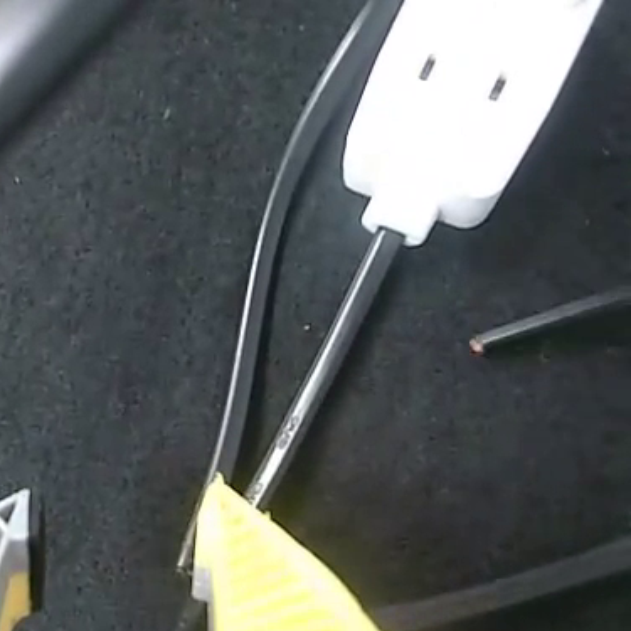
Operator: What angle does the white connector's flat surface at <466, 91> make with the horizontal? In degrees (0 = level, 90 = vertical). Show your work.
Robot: Normal (right, down, forward): [0.00, -0.10, -0.99]
Up: [0.04, -0.30, -0.95]
Result: 12 deg
